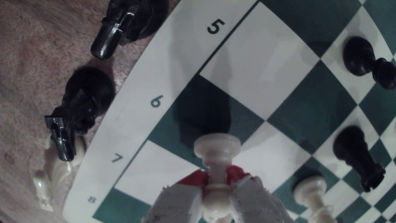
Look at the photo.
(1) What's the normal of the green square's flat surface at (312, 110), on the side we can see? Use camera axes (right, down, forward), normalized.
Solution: [0.06, 0.49, -0.87]
